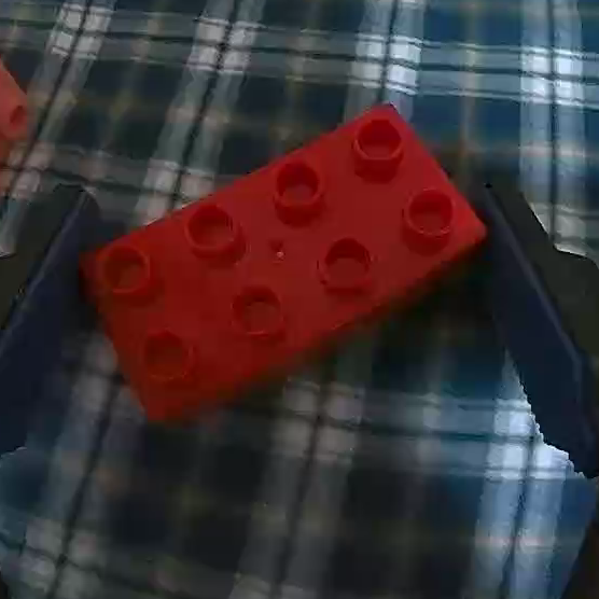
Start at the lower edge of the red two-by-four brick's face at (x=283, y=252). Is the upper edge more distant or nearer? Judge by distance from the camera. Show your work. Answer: Normal (right, down, forward): x=0.00, y=-0.17, z=-0.99
Result: more distant
